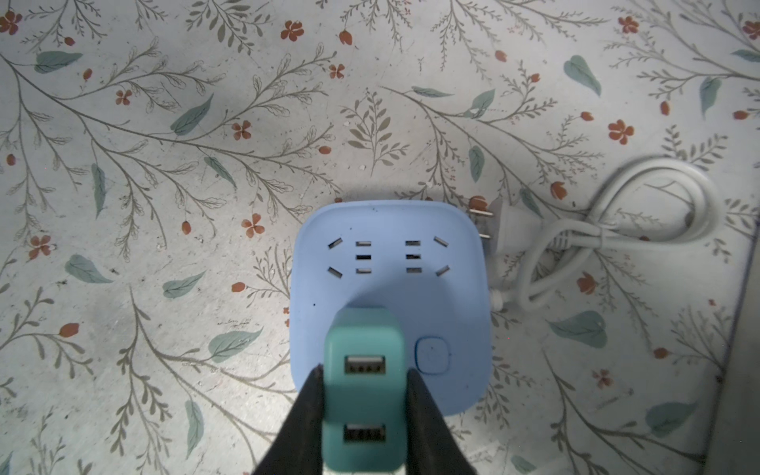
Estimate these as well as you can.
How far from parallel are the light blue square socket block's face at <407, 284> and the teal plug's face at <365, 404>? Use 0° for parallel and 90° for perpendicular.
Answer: 4 degrees.
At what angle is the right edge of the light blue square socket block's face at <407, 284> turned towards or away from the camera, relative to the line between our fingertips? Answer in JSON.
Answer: {"direction": "towards", "degrees": 1}
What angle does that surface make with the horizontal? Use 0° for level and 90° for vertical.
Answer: 0 degrees.
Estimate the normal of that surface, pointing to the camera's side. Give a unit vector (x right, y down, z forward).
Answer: [0.04, -0.16, -0.99]
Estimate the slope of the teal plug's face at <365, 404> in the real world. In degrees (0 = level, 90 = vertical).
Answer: 4 degrees.
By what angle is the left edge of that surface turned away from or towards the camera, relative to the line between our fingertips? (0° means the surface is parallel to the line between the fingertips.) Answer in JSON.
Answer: {"direction": "away", "degrees": 1}
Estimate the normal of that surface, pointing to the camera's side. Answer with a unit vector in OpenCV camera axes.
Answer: [0.04, -0.10, -0.99]
